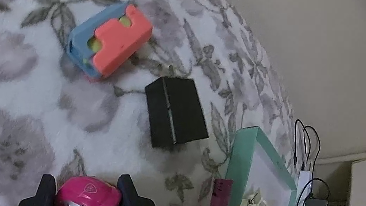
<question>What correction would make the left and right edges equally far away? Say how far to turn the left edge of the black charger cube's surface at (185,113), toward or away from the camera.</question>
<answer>Turn it 45 degrees away from the camera.</answer>
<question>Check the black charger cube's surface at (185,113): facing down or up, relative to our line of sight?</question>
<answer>Up.</answer>
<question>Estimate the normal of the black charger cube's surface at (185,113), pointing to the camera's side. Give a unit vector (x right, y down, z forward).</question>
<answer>x=0.67, y=-0.32, z=-0.67</answer>
